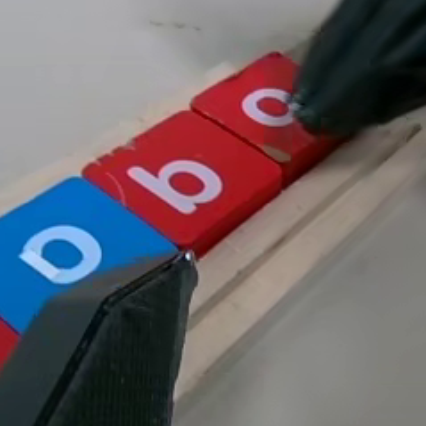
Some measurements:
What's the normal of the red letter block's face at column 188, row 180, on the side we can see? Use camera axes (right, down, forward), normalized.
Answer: x=0.00, y=-0.69, z=-0.73
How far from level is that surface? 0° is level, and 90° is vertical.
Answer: 0°
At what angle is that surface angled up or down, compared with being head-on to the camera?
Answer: up by 46°
